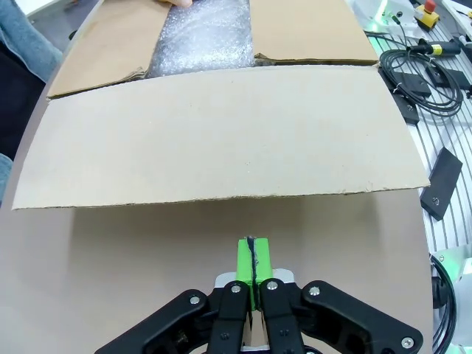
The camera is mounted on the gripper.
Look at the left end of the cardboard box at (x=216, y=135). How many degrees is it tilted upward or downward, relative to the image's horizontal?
6° downward
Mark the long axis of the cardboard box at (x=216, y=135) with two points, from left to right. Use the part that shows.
(x=6, y=169) and (x=428, y=125)
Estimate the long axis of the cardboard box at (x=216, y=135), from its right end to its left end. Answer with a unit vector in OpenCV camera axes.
[-1.00, 0.09, 0.03]
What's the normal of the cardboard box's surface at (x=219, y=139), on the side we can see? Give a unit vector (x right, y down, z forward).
[-0.07, -0.51, -0.86]
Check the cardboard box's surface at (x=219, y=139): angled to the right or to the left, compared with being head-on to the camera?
To the left
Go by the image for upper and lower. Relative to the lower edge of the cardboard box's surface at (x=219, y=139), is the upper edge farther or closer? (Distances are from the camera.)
Farther
